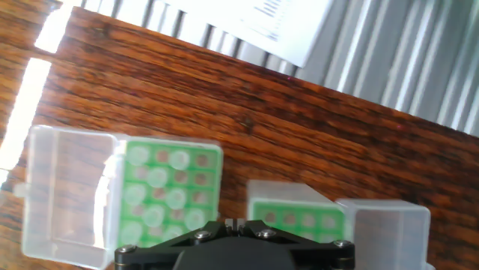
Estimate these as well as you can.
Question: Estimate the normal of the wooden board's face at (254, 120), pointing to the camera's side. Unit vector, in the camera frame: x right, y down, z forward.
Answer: (-0.02, 0.03, -1.00)

